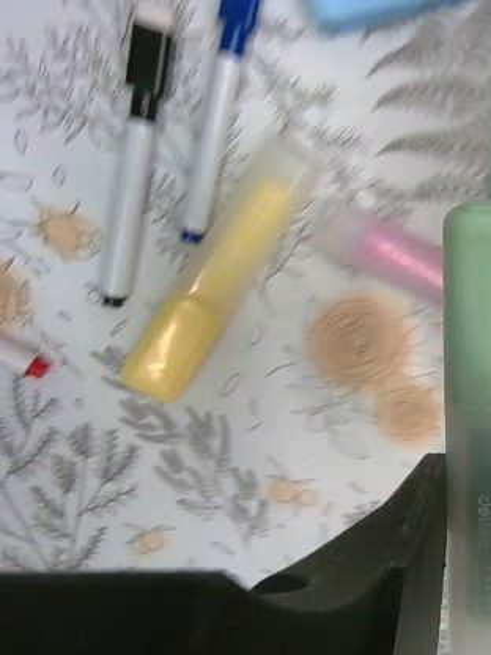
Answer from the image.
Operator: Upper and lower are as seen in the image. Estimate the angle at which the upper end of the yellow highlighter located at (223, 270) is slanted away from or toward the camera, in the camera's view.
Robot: 4° toward.
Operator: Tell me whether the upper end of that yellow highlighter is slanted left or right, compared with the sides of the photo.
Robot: Right.
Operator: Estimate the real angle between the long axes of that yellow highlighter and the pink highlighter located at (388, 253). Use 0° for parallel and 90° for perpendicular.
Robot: 80°.
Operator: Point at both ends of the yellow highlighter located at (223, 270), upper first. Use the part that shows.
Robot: (301, 150) and (142, 393)
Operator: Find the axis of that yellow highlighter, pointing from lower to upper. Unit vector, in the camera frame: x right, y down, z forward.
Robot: [0.52, -0.85, -0.11]
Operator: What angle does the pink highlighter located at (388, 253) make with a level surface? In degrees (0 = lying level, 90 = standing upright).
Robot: 2°.
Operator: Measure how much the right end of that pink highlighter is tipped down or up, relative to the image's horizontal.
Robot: 25° down.
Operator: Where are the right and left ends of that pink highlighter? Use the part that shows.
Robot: (452, 283) and (320, 221)
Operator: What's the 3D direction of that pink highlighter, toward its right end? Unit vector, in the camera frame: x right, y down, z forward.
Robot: [0.92, 0.38, -0.05]
